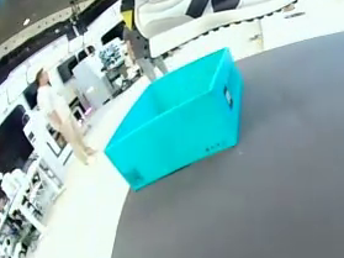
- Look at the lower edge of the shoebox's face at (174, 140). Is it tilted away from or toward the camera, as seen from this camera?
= away from the camera
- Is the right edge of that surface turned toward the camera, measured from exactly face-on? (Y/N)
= Y
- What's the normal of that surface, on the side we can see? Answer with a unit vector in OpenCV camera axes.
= (-0.19, 0.54, -0.82)
